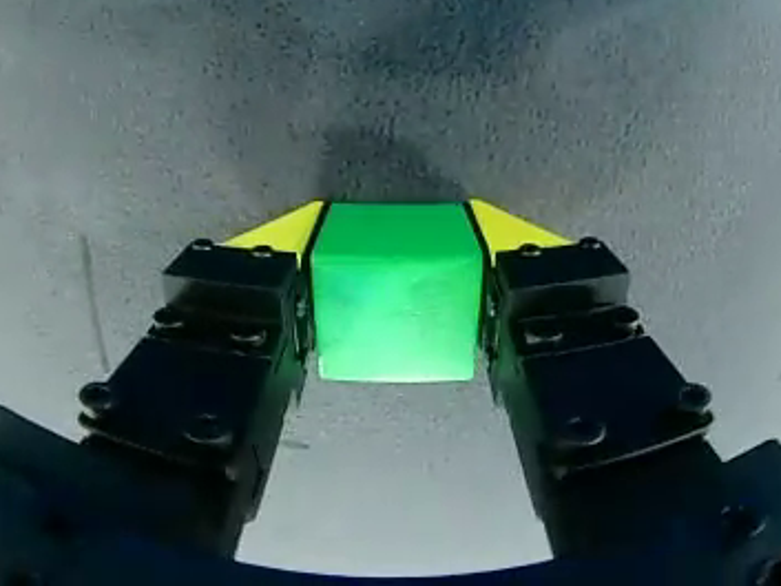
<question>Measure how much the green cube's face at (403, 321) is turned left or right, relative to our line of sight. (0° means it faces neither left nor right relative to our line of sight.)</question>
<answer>Right by 2 deg.</answer>
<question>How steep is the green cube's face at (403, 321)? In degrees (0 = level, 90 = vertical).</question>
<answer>0 deg.</answer>
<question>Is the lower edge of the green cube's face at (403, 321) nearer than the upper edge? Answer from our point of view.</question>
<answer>No.</answer>
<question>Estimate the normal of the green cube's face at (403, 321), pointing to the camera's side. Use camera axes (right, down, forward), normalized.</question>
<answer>[0.00, 0.51, -0.86]</answer>
